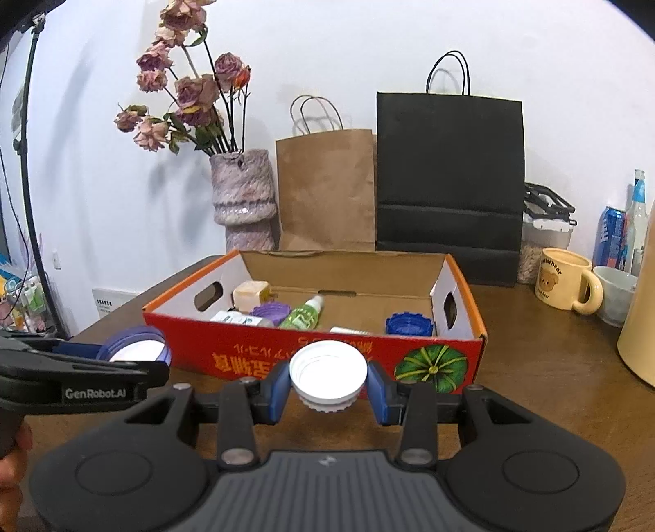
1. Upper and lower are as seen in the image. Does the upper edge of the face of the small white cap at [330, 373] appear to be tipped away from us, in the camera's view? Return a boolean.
true
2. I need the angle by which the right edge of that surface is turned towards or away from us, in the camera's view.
1 degree away from us
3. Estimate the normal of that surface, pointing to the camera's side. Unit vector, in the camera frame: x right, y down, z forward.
[0.01, -0.88, -0.47]
